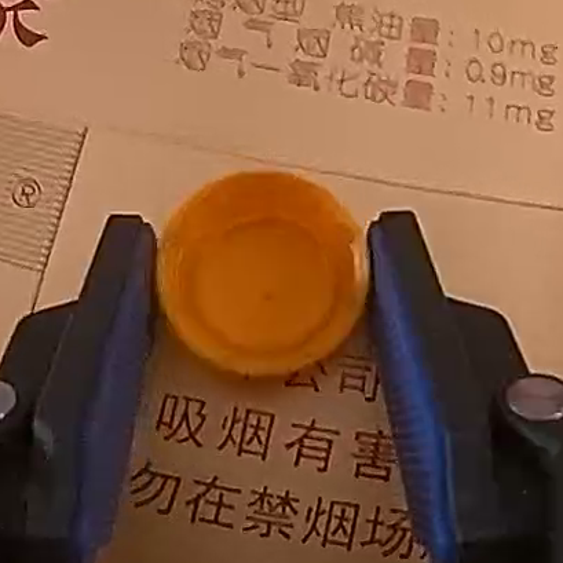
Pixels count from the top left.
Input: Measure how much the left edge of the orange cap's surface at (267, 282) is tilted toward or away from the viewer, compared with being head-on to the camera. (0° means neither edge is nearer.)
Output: away by 7 deg
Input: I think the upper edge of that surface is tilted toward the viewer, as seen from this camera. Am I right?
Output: no
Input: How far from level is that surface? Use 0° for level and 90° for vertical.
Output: 8 deg
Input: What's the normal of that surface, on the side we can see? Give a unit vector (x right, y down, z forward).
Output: x=-0.10, y=-0.20, z=-0.98
